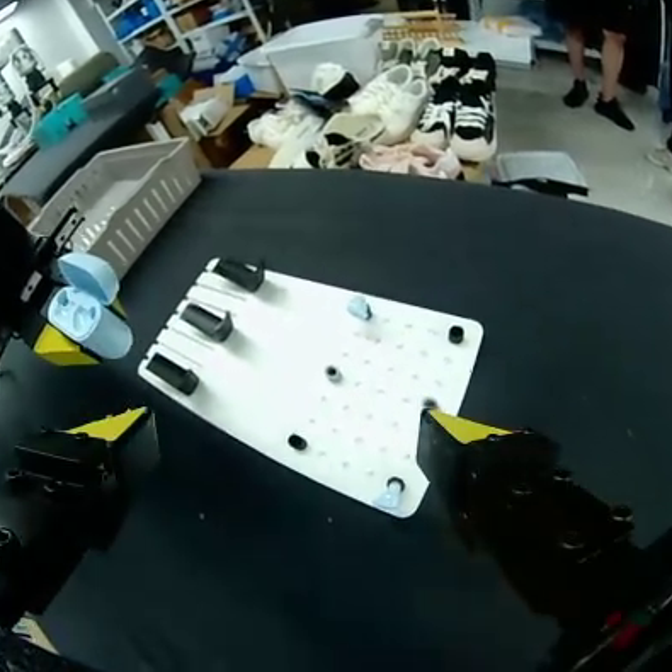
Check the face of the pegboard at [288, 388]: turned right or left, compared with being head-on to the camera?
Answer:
Left
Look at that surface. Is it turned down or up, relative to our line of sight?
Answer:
Up
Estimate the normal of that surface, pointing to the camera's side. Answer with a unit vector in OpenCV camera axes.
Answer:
(-0.25, -0.46, -0.85)
